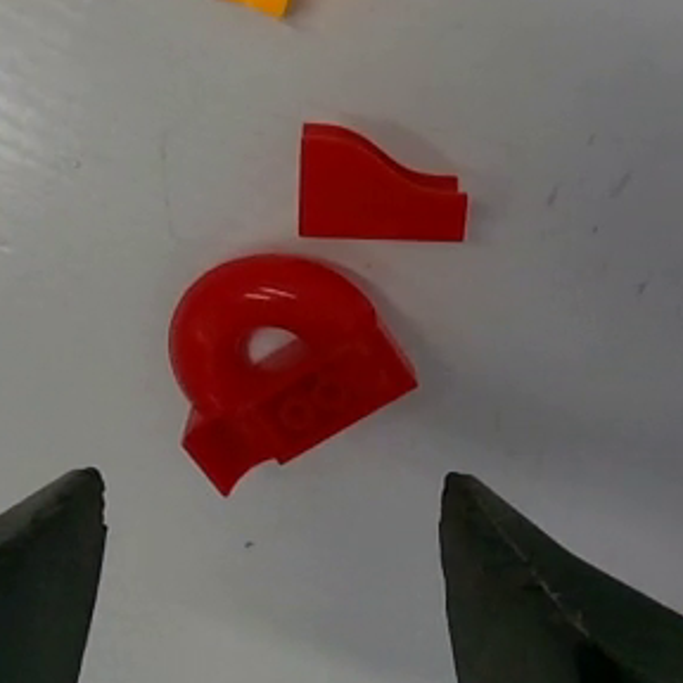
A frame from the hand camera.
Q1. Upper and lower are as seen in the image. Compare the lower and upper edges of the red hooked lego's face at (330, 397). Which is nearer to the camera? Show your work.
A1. Normal (right, down, forward): (-0.15, 0.11, -0.98)
Result: Upper.

